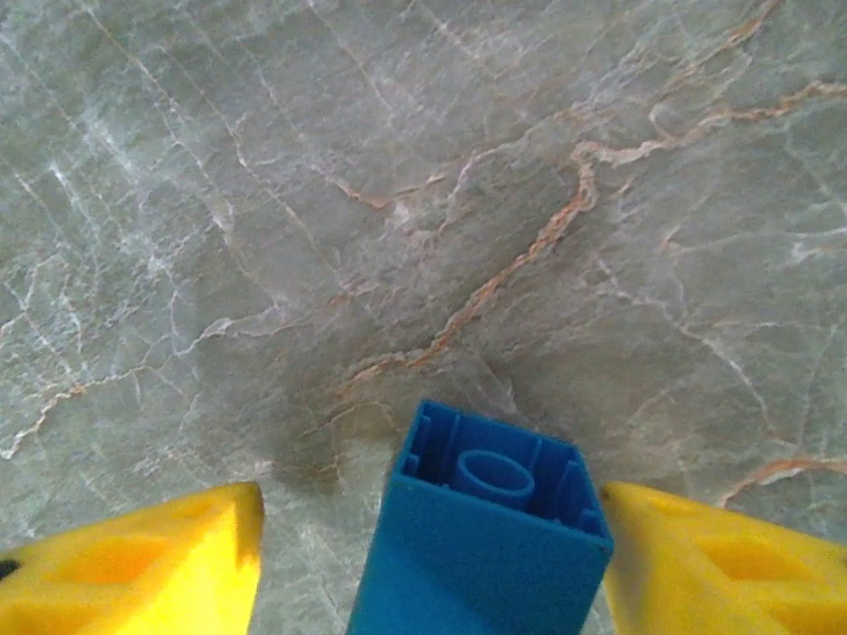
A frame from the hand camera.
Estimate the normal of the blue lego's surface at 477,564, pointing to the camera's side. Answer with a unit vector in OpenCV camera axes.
(-0.14, 0.14, -0.98)
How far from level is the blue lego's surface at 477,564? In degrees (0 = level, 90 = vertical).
2°
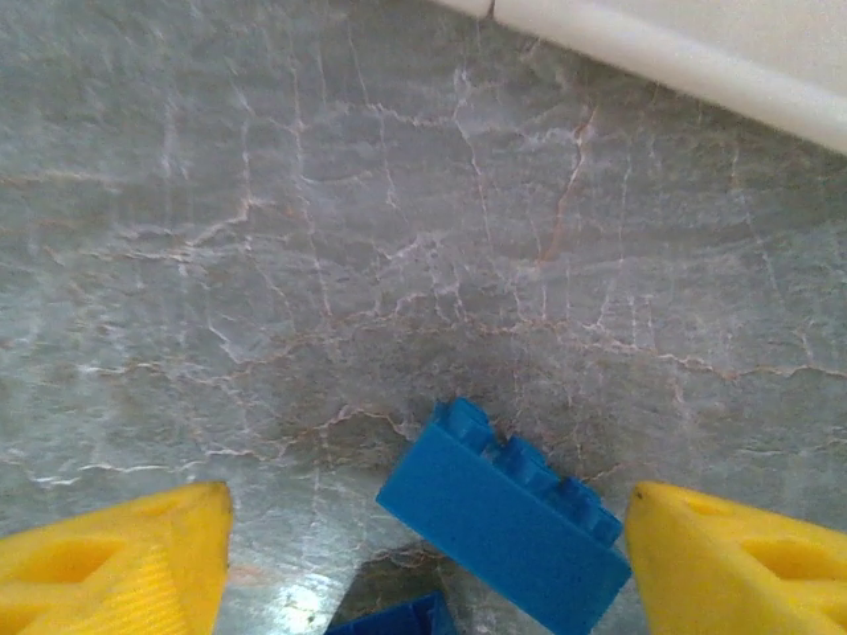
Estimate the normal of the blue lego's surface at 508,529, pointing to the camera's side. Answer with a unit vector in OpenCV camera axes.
(-0.07, -0.02, -1.00)
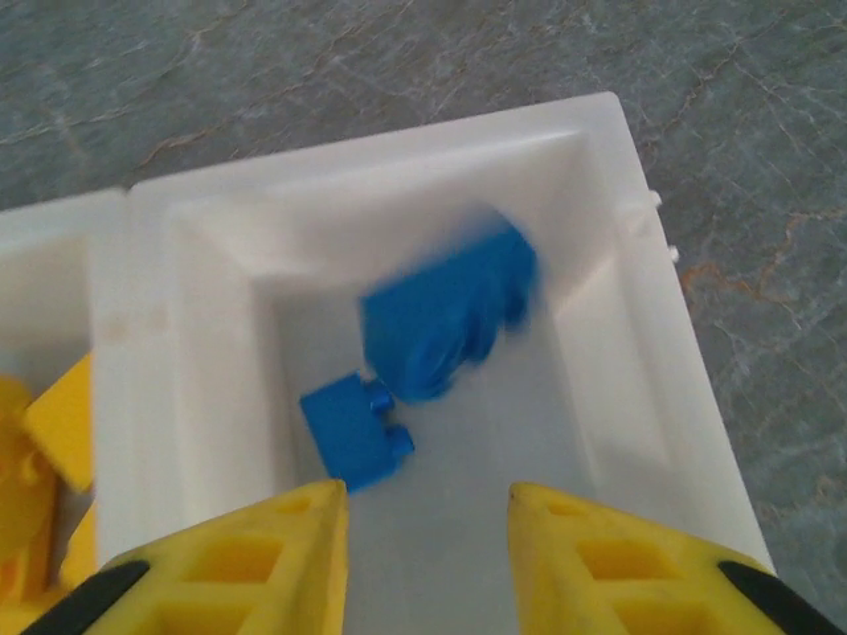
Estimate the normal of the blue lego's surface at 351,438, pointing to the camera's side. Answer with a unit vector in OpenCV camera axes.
(0.03, -0.23, -0.97)
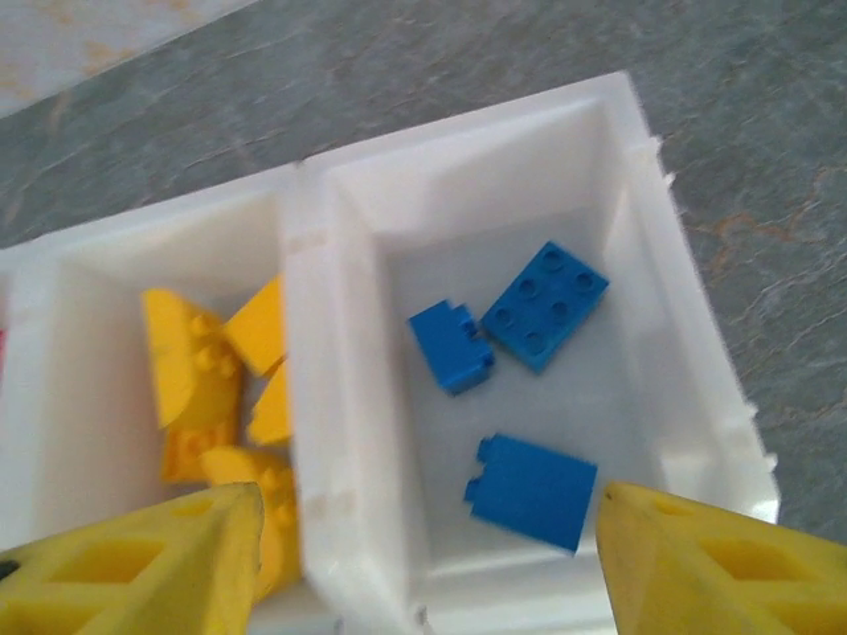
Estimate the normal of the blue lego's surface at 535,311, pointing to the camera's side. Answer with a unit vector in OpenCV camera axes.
(-0.18, -0.23, -0.96)
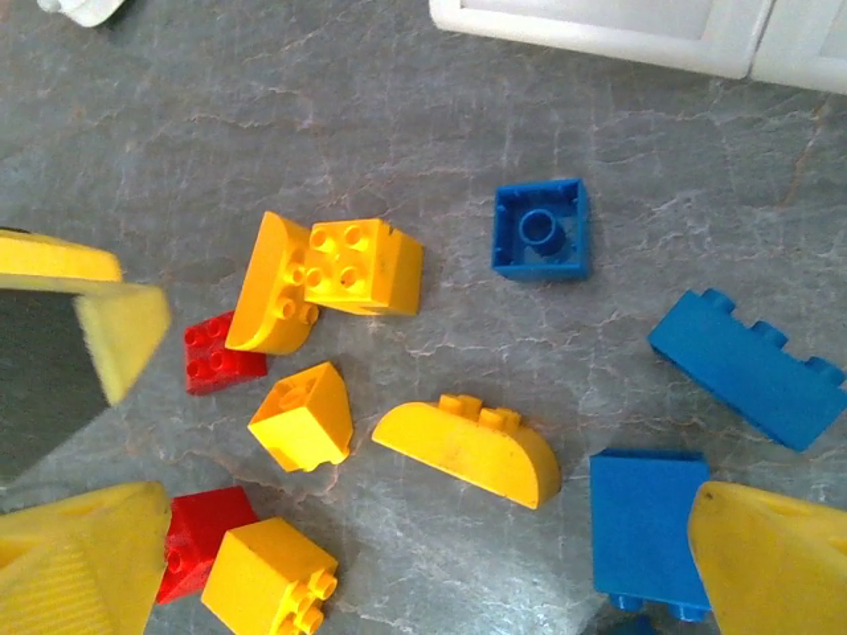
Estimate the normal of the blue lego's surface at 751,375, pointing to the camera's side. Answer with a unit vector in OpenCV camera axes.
(-0.45, -0.16, -0.88)
